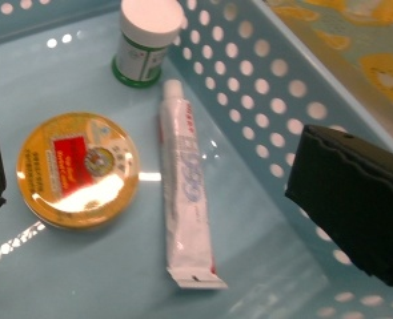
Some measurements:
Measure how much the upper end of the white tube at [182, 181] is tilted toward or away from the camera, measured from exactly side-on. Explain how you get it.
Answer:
Ends: upper [171, 79]; lower [194, 290]
Axis, lower to upper (right, down, forward): [-0.12, -0.95, 0.30]
Result: 15° away from the camera
